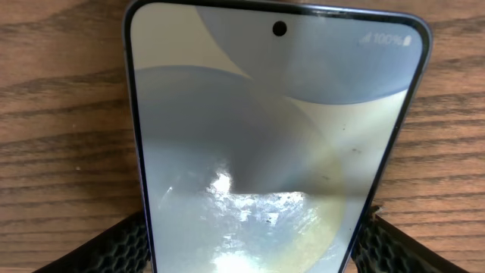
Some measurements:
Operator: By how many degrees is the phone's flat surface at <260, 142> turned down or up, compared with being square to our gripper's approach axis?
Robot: 0°.
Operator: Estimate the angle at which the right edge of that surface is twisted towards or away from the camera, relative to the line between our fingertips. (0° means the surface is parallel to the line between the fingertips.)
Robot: 1° towards the camera.
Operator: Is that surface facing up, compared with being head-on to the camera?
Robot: No.
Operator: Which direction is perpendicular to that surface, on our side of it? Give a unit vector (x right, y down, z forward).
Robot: [-0.02, 0.44, -0.90]
